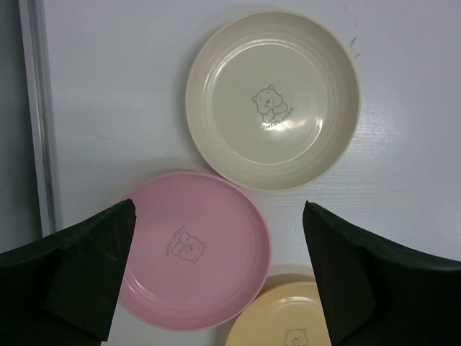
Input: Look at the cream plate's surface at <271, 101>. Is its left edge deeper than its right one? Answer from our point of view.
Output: No
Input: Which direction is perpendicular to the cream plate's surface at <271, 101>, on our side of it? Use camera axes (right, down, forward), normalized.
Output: [0.11, 0.15, -0.98]
